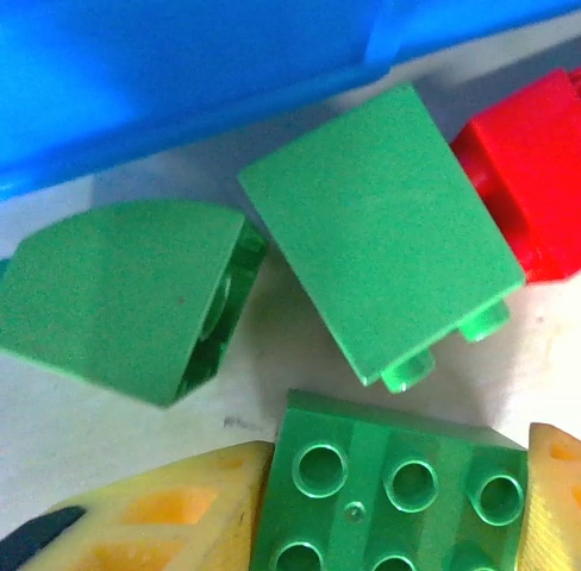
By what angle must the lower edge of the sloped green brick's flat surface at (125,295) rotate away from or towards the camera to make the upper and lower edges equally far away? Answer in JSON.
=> {"turn": "away", "degrees": 1}
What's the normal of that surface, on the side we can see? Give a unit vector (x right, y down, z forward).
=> [-0.07, -0.04, -1.00]
